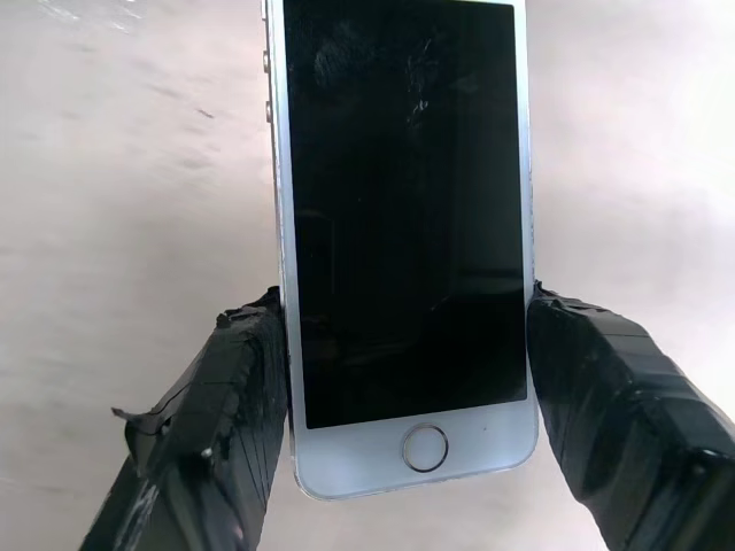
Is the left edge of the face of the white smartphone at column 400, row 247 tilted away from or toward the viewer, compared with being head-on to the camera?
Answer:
Toward.
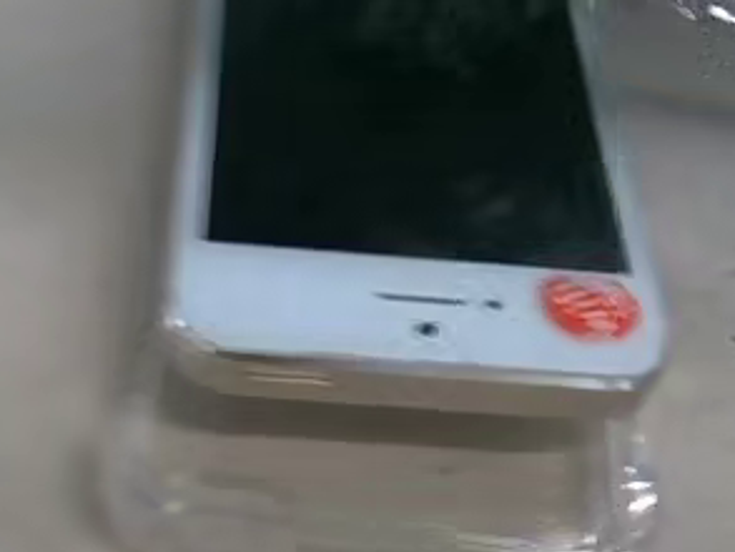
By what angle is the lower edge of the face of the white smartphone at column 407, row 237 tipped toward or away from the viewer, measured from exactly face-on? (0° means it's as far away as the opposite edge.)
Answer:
Toward by 50°.
